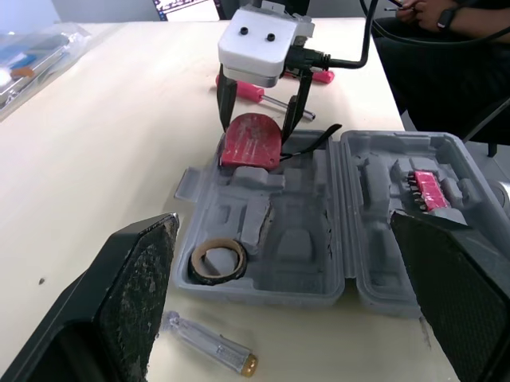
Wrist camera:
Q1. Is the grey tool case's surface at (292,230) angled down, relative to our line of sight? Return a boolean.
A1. False

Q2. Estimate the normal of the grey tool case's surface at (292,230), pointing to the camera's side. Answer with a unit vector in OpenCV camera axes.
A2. (-0.04, -0.74, -0.68)

